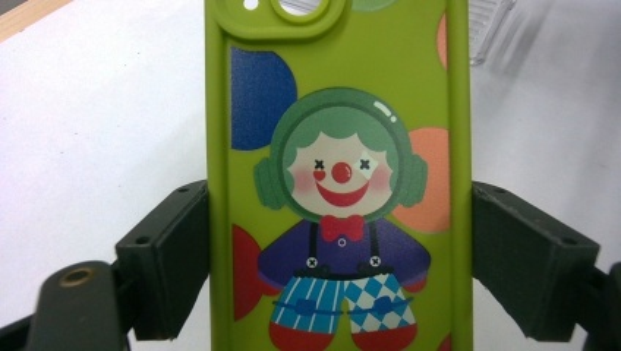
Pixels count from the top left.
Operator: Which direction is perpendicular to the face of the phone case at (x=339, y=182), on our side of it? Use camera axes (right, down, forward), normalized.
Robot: (0.01, 0.00, -1.00)
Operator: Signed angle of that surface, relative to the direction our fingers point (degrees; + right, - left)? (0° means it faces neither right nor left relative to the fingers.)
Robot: 1
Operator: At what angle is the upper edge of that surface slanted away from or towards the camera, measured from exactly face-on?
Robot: 1° towards
